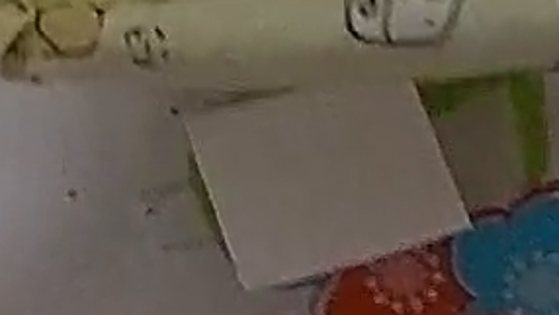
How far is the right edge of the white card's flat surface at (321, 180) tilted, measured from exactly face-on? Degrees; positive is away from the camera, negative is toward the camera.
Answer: -5
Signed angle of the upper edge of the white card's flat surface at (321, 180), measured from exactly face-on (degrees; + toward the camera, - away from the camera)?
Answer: 4
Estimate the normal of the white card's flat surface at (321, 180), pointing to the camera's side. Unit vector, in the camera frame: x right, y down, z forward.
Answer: (-0.12, 0.05, -0.99)
